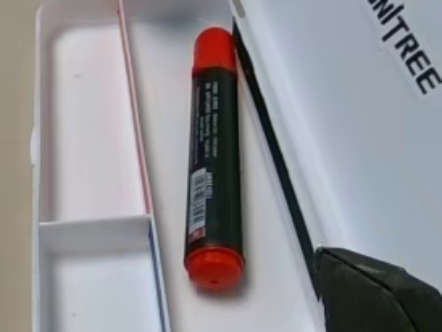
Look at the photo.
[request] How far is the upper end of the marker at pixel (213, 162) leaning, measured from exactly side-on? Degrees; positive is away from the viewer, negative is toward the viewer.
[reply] 47
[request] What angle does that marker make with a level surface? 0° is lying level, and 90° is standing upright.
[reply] 0 degrees
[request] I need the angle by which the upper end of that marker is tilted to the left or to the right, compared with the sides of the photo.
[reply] to the right by 1 degree
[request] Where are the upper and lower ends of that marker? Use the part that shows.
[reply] (216, 27) and (210, 292)
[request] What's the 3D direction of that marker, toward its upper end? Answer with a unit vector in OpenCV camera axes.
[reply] [0.00, -0.71, 0.71]
